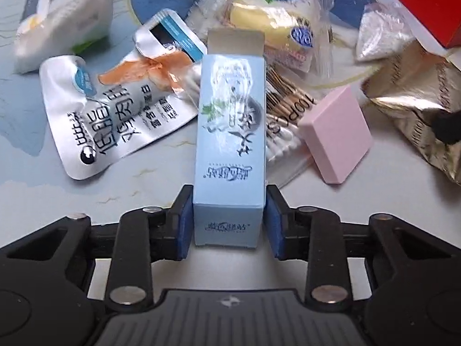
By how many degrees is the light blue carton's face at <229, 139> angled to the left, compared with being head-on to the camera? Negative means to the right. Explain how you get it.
Normal (right, down, forward): (0.01, -0.16, -0.99)
Result: 0
